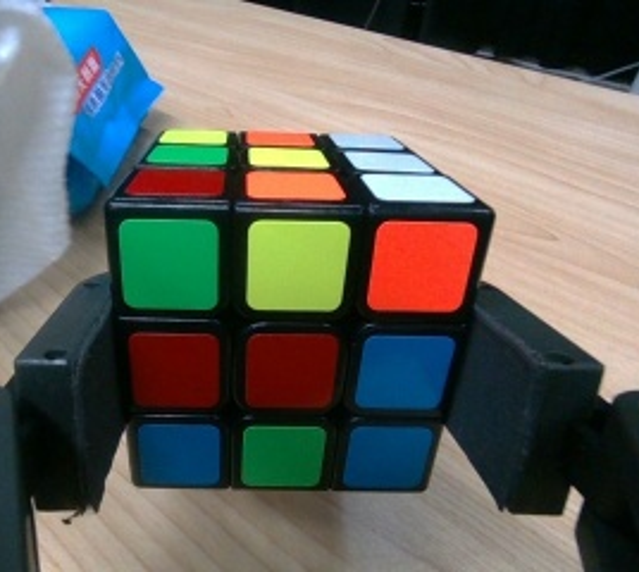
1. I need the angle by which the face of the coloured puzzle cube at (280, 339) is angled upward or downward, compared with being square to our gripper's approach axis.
10 degrees downward
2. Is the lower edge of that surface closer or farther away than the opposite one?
Farther away
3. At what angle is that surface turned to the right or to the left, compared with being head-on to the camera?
7 degrees to the right
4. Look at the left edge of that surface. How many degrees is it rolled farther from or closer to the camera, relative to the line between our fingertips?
1 degree closer to the camera
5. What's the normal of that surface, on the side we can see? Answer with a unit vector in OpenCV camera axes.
x=0.18, y=0.45, z=-0.87
